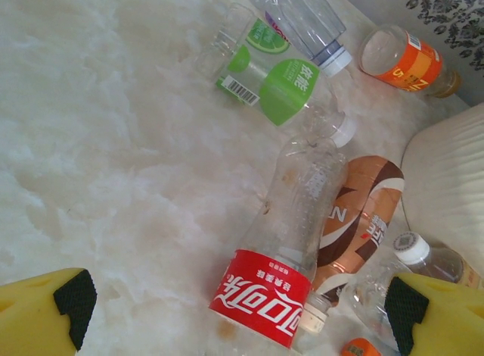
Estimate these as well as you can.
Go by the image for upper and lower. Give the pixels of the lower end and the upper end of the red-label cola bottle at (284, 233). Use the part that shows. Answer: (244, 335) and (322, 137)
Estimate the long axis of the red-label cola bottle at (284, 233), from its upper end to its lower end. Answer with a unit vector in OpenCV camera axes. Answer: [-0.41, 0.77, -0.49]
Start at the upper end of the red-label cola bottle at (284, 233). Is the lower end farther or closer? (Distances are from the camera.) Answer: closer
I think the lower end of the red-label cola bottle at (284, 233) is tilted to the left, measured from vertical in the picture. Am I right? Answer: yep
